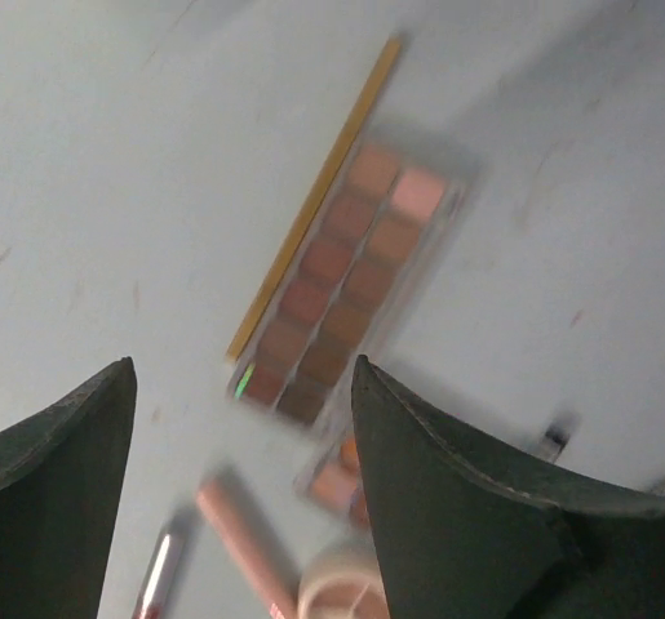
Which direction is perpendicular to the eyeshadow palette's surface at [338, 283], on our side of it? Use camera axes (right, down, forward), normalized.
[0.05, 0.16, -0.99]
